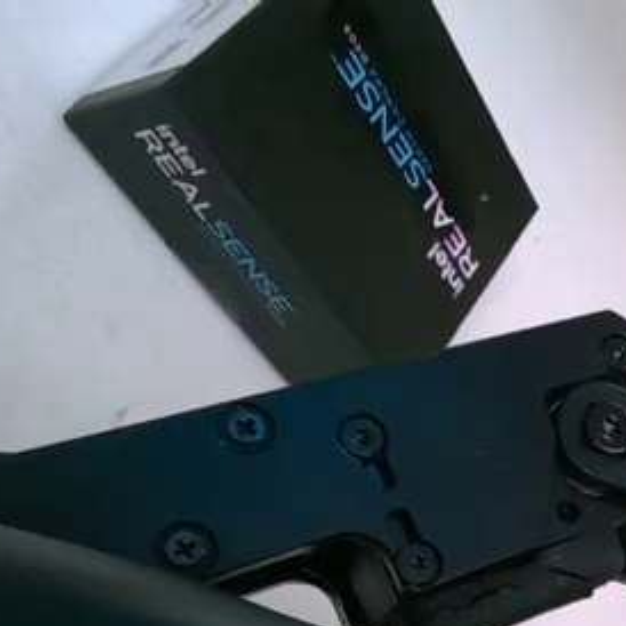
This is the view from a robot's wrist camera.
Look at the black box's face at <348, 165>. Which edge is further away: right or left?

right

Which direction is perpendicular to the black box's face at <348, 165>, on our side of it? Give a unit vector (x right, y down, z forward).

[0.66, -0.05, -0.75]

